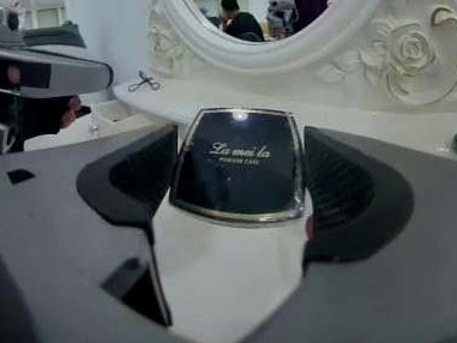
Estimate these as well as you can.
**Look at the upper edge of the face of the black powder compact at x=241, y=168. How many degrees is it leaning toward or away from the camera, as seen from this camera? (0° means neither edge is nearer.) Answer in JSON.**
{"direction": "away", "degrees": 16}

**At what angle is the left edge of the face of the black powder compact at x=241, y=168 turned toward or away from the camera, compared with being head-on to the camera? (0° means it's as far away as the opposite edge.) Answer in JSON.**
{"direction": "away", "degrees": 1}

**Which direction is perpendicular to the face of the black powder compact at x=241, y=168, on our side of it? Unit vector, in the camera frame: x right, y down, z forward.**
(-0.08, -0.26, -0.96)

